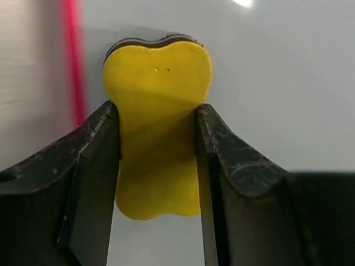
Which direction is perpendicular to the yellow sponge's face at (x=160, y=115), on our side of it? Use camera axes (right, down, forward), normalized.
[0.12, 0.52, -0.85]
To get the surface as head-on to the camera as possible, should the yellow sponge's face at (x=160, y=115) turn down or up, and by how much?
turn it 29° up
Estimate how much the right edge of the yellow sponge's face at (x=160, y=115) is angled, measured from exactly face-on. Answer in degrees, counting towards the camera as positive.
-5
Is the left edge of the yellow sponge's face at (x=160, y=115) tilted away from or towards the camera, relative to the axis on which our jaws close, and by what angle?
7° towards the camera
